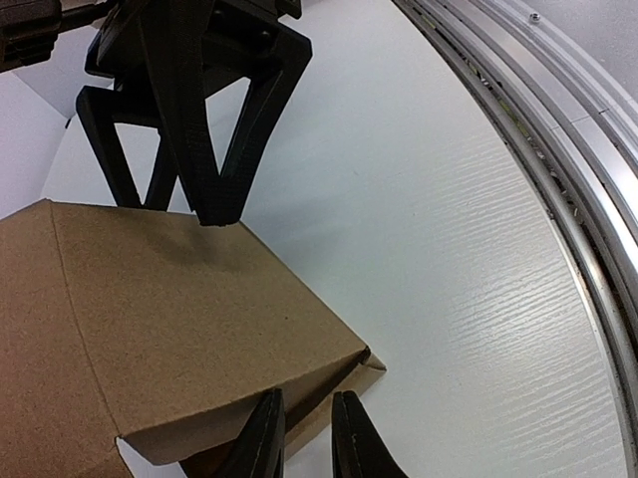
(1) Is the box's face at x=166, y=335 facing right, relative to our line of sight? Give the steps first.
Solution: Normal (right, down, forward): (0.43, -0.82, -0.37)
Result: yes
